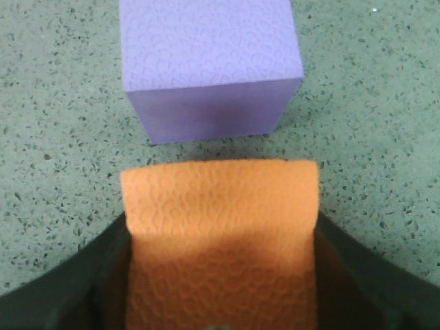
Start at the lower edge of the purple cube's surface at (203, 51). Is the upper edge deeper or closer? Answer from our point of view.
deeper
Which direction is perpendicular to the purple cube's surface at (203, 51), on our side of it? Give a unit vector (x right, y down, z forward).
x=0.04, y=-0.21, z=-0.98
